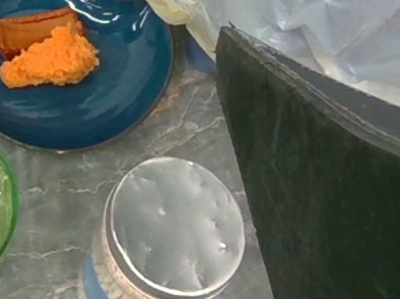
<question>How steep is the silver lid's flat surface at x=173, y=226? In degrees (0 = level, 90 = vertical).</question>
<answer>3°</answer>
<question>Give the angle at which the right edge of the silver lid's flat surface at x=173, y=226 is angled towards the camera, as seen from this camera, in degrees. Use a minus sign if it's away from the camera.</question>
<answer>-11</answer>
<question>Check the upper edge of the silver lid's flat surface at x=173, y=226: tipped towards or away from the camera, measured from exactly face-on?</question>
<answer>away</answer>
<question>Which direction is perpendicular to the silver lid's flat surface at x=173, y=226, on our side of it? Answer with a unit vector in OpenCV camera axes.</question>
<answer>(0.22, -0.34, -0.91)</answer>
